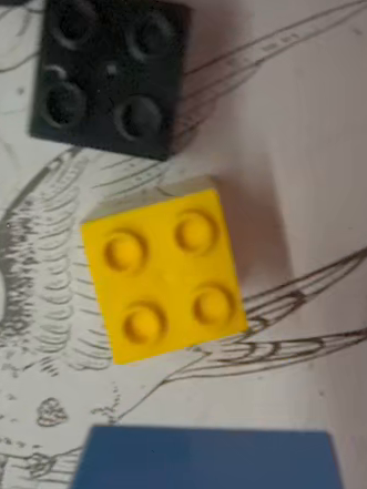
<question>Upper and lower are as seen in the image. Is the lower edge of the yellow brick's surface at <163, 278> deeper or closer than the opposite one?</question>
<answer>deeper</answer>
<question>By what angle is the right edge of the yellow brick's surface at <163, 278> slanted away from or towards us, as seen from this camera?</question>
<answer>1 degree towards</answer>
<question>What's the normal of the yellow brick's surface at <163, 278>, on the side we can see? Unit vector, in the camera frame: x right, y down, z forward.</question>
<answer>[0.01, 0.12, -0.99]</answer>
